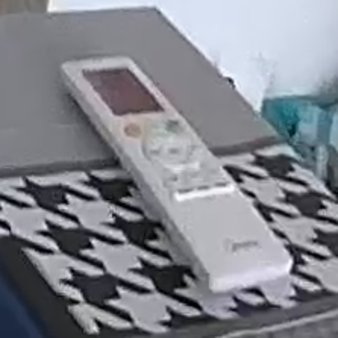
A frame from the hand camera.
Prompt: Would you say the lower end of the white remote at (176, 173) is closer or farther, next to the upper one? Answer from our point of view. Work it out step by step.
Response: Ends: lower (263, 300); upper (81, 49)
Axis, upper to lower (right, down, forward): x=0.46, y=0.58, z=-0.67
Result: closer

